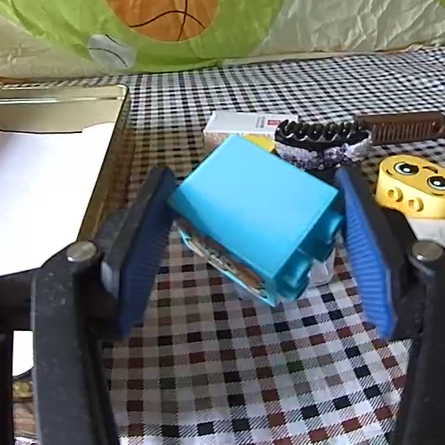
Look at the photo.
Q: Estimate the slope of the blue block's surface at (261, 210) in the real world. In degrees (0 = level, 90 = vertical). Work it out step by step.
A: Normal (right, down, forward): [-0.14, -0.46, -0.88]
Up: [-0.02, -0.77, -0.63]
Result: 24°
